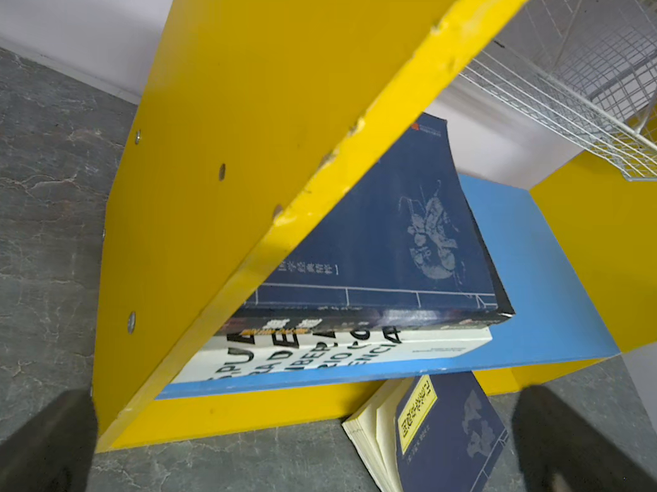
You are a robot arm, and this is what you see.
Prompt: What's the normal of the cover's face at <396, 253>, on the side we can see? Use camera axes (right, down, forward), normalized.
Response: (0.53, -0.33, -0.78)

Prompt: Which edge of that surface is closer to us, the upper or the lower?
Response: the lower edge

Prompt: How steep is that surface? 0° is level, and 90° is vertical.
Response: 10 degrees

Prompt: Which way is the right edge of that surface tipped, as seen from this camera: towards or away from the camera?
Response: away from the camera

